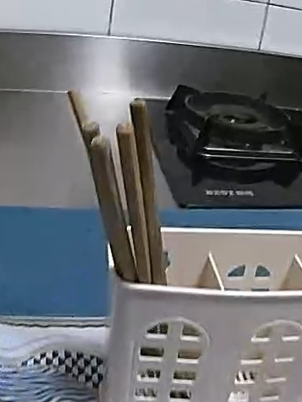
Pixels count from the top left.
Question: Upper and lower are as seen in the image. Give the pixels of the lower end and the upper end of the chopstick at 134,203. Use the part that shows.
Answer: 145,283 and 124,122

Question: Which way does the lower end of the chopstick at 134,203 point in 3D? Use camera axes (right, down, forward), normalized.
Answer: [0.08, 0.74, 0.66]

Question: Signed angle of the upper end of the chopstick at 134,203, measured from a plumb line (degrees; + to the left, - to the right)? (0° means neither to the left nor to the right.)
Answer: 11

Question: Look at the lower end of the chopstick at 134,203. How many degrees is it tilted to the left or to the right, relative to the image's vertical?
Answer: right by 8 deg

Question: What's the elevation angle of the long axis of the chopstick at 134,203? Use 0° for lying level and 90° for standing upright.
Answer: 74 deg

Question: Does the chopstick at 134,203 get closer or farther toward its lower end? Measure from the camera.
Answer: farther

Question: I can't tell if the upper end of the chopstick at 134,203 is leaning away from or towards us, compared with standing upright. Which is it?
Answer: towards

